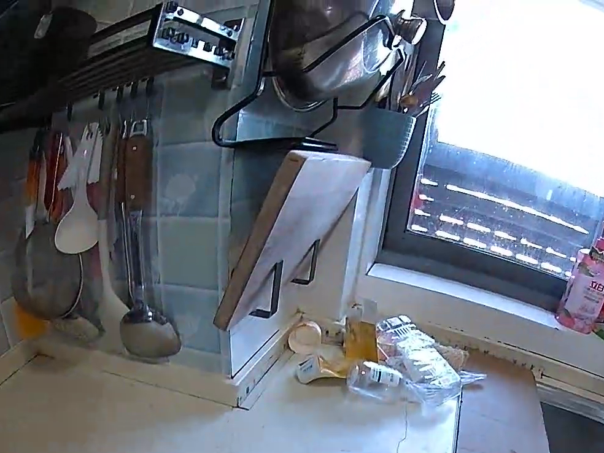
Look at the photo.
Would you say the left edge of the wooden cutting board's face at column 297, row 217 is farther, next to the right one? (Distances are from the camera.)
no

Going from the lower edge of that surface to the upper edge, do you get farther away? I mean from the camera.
no

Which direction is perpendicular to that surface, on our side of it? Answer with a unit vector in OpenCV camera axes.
x=0.83, y=0.49, z=-0.26

